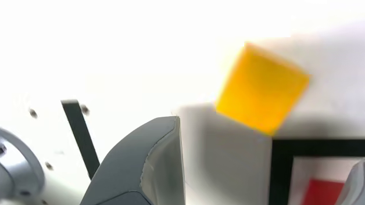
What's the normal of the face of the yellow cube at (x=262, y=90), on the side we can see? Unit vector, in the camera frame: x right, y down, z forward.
[-0.22, 0.30, -0.93]
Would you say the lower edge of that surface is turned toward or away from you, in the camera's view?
Away
